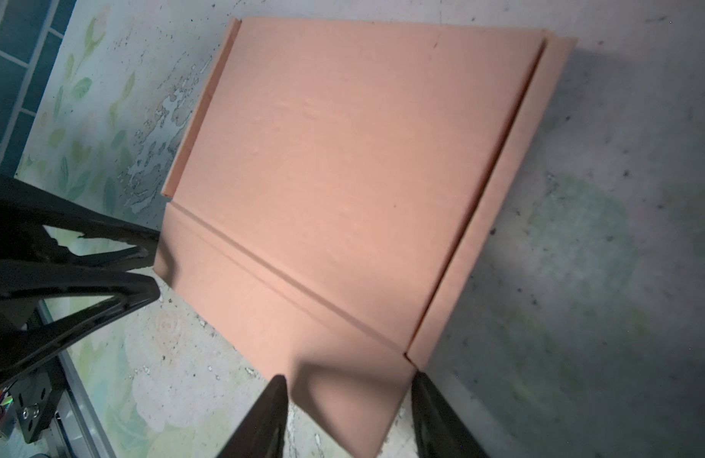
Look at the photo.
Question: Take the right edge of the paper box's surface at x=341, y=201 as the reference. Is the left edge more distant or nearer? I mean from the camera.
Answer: More distant.

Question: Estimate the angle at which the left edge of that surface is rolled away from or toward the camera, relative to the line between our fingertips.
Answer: Away from the camera by 26 degrees.

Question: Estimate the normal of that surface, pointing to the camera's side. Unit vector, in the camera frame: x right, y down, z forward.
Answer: [-0.40, -0.17, -0.90]

